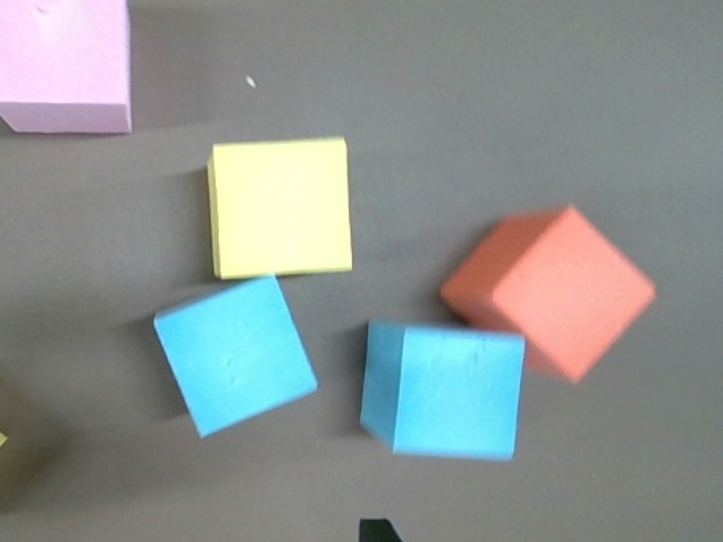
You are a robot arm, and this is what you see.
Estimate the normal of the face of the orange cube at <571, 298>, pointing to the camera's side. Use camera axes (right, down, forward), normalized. x=0.27, y=0.02, z=-0.96
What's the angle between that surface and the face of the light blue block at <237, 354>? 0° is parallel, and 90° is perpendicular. 0°
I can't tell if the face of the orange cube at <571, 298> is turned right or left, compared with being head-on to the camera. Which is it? Right
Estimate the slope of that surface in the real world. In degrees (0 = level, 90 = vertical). 1°
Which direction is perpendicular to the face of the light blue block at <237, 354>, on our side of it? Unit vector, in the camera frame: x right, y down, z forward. x=0.27, y=0.01, z=-0.96
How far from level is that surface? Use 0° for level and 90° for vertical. 1°
